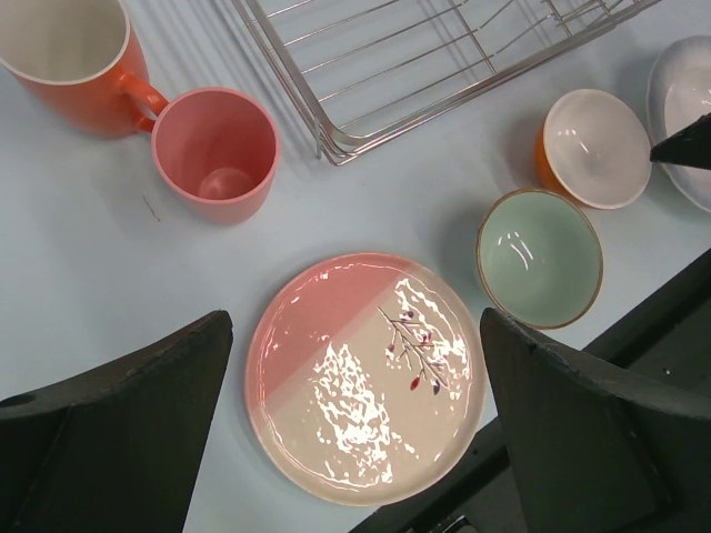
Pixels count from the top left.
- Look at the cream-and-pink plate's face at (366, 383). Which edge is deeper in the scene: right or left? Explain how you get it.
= Normal (right, down, forward): (0.21, -0.15, -0.96)
Result: right
